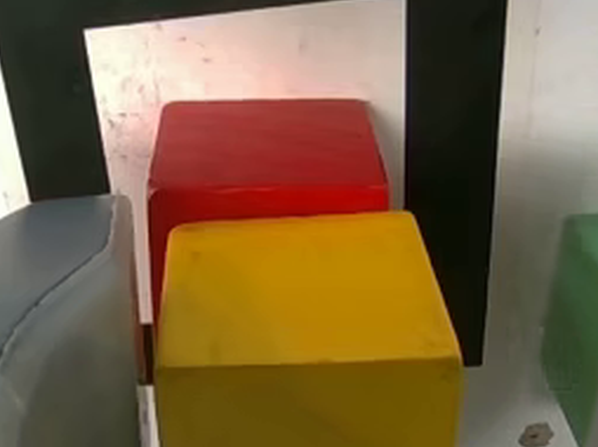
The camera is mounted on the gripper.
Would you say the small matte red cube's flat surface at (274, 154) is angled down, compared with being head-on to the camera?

no

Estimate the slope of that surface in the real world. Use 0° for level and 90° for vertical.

89 degrees

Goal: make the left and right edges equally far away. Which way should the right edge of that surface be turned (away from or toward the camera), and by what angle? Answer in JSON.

{"turn": "none", "degrees": 0}

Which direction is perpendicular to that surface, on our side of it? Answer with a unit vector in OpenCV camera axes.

[0.02, -0.88, -0.48]

